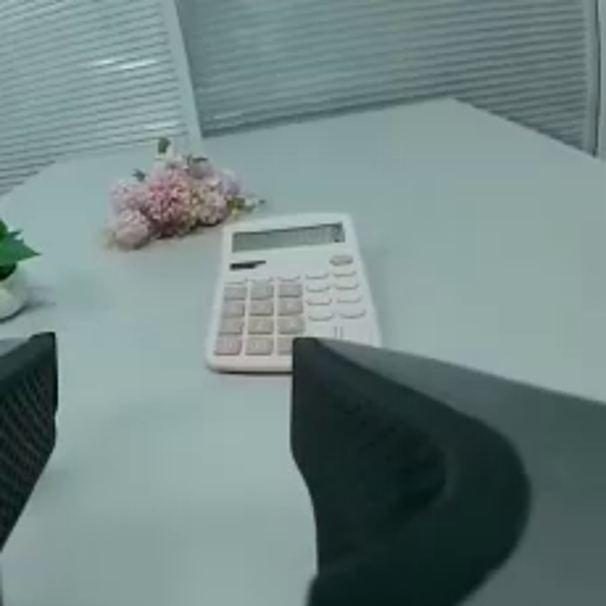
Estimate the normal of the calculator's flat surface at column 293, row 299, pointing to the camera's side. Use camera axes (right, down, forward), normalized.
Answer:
x=-0.06, y=-0.68, z=-0.73
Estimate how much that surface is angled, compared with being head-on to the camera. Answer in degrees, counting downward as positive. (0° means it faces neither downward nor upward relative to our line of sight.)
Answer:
-43
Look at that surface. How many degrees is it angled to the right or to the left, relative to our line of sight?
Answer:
6° to the left
